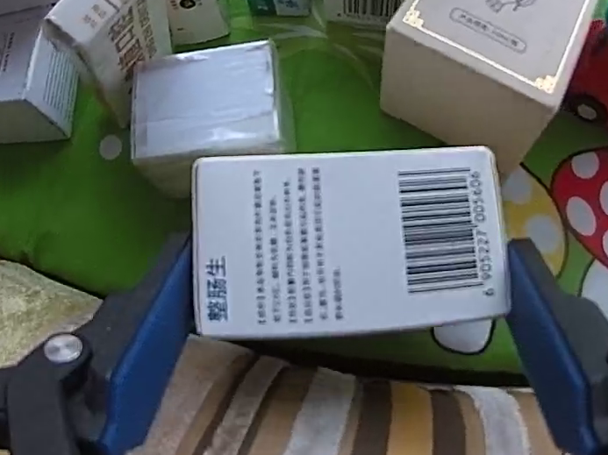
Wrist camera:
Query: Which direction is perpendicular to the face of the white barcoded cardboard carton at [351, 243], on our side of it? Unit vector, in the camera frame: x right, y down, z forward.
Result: (-0.04, -0.19, -0.98)
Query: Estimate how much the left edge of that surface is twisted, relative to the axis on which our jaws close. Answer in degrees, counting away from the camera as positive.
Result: -3
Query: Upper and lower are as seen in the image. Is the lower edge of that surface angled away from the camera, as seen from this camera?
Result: No.
